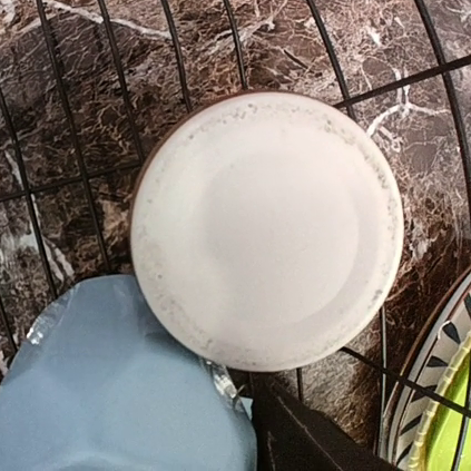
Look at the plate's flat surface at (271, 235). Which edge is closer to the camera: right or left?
Left

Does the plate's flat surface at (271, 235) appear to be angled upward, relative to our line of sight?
Nope

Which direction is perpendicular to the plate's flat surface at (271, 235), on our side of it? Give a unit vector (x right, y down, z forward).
[0.09, 0.15, -0.98]

